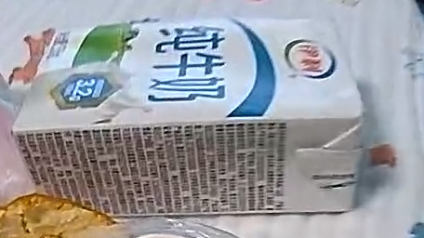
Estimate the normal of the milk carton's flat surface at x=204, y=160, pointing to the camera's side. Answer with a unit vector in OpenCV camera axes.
(-0.01, 0.60, -0.80)
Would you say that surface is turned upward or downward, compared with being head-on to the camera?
down
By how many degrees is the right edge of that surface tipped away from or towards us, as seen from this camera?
1 degree towards
